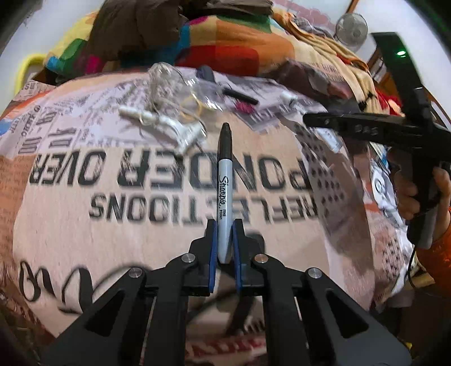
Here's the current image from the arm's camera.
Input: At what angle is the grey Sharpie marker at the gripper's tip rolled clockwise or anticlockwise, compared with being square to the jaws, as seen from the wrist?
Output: 0 degrees
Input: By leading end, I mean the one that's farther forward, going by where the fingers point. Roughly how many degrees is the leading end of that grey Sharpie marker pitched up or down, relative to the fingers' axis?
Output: 48 degrees up
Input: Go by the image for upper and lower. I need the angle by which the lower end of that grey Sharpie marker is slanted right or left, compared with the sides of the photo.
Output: 0 degrees
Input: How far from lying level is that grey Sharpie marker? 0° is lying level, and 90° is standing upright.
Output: 2 degrees
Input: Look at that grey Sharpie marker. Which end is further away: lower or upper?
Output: the upper end
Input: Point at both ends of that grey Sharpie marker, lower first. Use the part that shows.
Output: (225, 263) and (224, 122)
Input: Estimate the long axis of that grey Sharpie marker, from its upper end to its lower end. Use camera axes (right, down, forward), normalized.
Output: (0.00, 0.89, -0.45)
